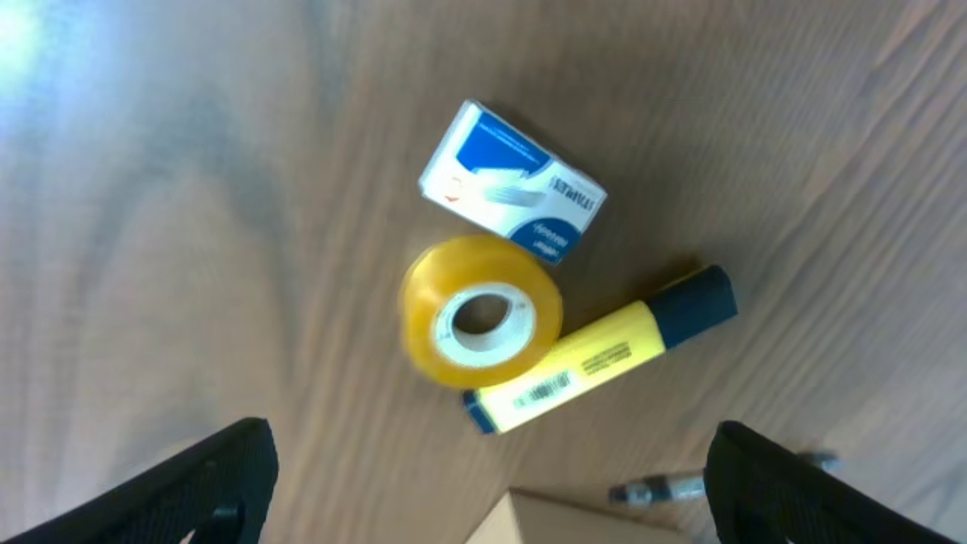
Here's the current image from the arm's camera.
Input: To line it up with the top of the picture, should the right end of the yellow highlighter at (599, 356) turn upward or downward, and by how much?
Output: Turn it 29° downward.
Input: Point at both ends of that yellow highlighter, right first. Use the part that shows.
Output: (730, 281) and (474, 426)
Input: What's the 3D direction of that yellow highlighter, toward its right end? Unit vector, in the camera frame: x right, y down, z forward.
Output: x=0.87, y=-0.50, z=-0.05
